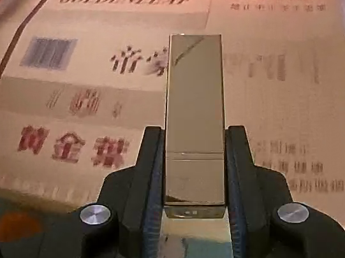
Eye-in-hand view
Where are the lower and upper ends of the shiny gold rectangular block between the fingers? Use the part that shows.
x=192, y=217 and x=197, y=34

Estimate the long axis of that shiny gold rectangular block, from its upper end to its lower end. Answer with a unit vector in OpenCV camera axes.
(-0.05, 0.92, -0.40)

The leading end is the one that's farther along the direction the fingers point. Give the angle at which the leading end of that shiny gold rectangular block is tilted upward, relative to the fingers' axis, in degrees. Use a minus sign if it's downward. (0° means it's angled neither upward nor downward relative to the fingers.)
38

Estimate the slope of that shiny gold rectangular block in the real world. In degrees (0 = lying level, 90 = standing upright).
7°.

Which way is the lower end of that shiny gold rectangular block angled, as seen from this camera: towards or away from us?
Towards.

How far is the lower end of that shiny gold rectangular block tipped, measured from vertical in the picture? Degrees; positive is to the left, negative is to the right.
2

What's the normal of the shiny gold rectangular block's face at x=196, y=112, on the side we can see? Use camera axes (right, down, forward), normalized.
(-0.07, -0.39, -0.92)

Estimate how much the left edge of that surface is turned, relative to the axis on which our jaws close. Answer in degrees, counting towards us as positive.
-1

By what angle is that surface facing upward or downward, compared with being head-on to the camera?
Up by 26°.

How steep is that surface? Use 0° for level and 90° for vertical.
9°.

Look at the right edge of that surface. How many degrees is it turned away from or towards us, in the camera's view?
Towards by 1°.

